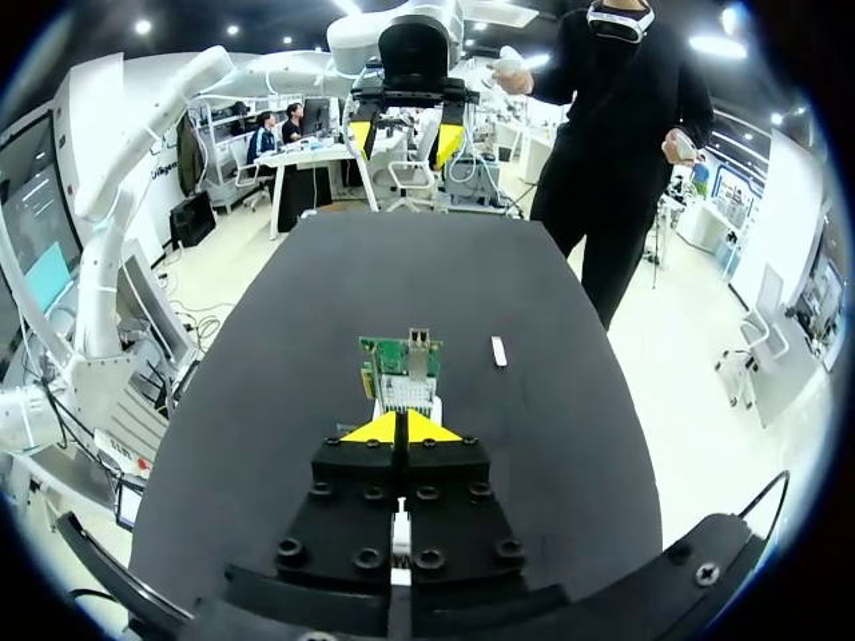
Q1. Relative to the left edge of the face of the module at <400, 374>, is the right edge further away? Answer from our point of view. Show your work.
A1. Normal (right, down, forward): (-0.08, 0.67, -0.74)
Result: no

